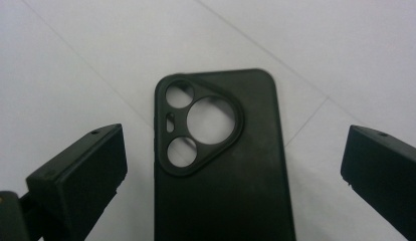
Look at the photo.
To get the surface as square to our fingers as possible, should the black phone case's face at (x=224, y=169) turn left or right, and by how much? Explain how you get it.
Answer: Normal (right, down, forward): (-0.07, -0.20, -0.98)
Fingers: (0.02, -0.31, 0.95)
Result: Turn it 4° right
